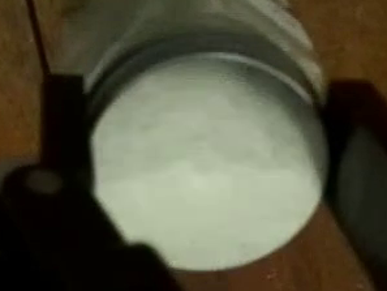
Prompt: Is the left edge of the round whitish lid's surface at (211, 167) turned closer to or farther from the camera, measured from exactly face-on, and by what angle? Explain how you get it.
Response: Normal (right, down, forward): x=0.09, y=0.37, z=-0.92
Result: closer by 7 degrees

